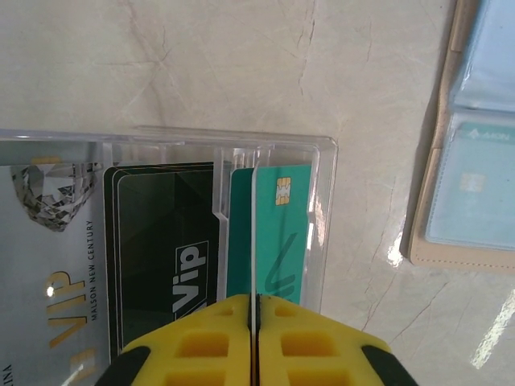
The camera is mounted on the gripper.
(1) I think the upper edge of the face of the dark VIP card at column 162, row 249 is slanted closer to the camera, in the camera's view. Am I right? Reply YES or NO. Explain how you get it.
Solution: Normal (right, down, forward): [0.69, 0.19, -0.70]
Result: YES
